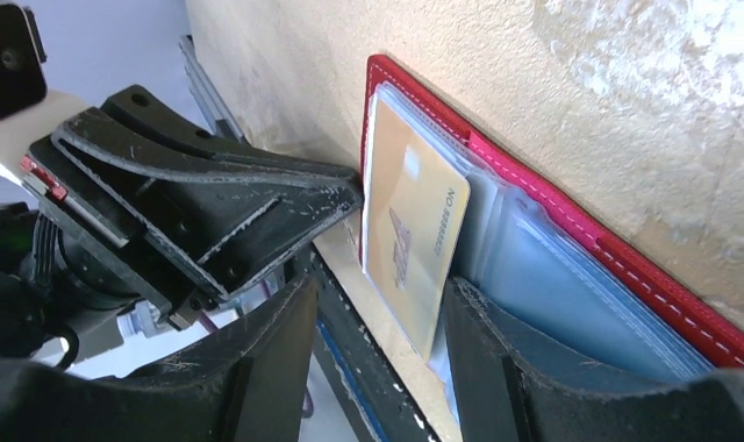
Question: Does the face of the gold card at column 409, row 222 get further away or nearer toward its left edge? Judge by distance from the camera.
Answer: further away

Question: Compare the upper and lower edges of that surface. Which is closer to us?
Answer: upper

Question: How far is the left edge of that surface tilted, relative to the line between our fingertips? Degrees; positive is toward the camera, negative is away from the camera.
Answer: -62

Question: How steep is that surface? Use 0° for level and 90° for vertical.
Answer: 2°

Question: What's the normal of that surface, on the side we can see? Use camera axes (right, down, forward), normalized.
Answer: [-0.89, 0.26, -0.37]

